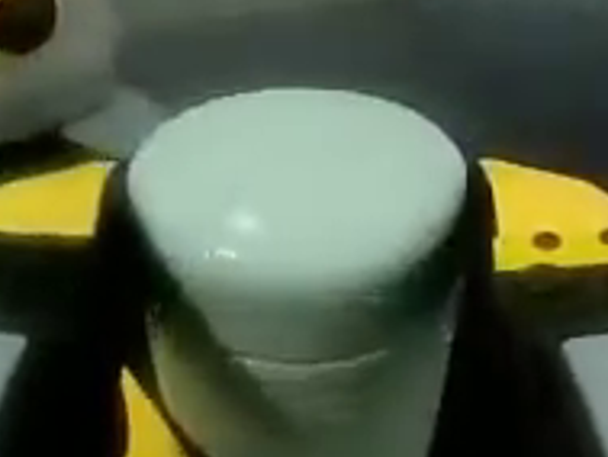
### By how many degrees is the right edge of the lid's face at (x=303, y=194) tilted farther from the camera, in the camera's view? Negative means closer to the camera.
-1

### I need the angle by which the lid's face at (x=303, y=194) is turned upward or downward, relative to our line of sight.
47 deg up.

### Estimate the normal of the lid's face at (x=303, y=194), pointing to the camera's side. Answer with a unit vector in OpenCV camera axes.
[-0.01, -0.69, -0.72]

